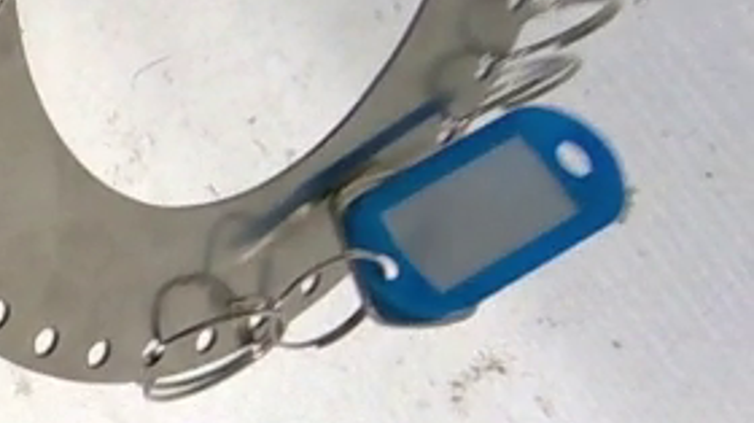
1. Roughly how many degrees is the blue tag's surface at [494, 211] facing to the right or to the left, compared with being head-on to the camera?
21 degrees right
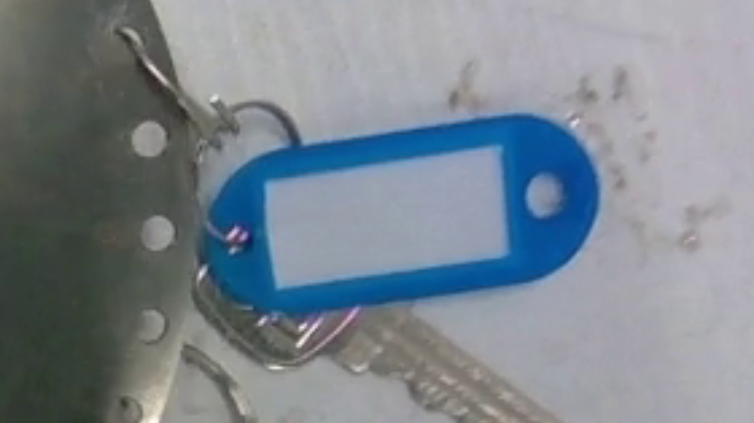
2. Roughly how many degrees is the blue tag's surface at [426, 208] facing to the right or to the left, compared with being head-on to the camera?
25 degrees right
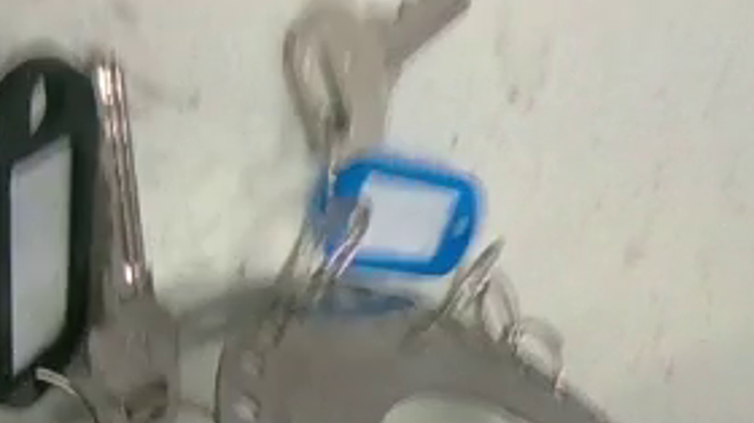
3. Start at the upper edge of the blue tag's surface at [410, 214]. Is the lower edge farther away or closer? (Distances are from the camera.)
farther away
